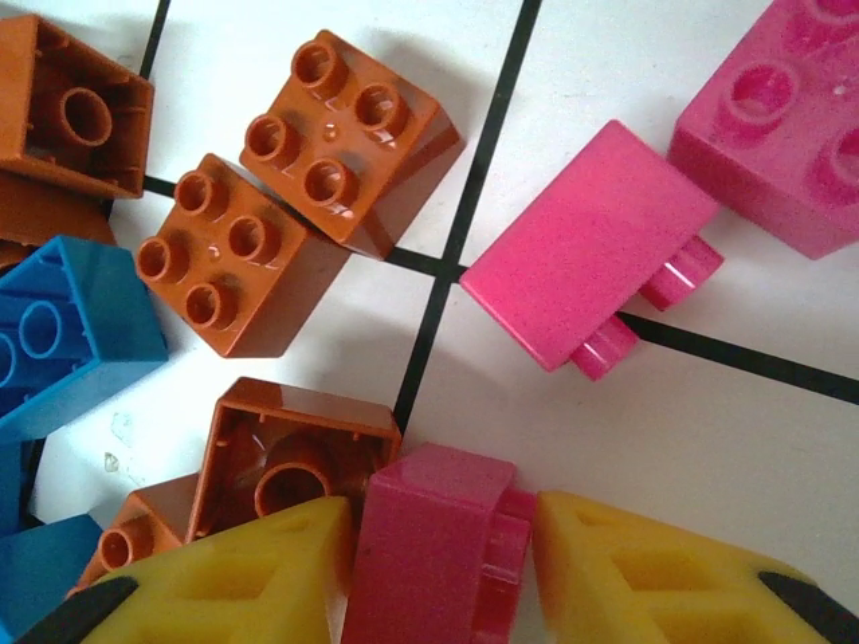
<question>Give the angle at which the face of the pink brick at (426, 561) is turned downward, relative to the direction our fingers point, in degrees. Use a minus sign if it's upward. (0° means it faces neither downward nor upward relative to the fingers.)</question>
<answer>-28</answer>
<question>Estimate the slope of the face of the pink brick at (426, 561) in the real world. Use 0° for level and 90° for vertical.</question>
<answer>6°.</answer>
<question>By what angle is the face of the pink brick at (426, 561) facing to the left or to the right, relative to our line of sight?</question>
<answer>Left by 14°.</answer>
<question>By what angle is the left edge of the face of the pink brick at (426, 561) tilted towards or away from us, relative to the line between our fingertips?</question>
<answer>Away by 12°.</answer>
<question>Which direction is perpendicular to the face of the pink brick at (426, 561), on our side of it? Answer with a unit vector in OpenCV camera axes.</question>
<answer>[-0.22, -0.03, -0.97]</answer>
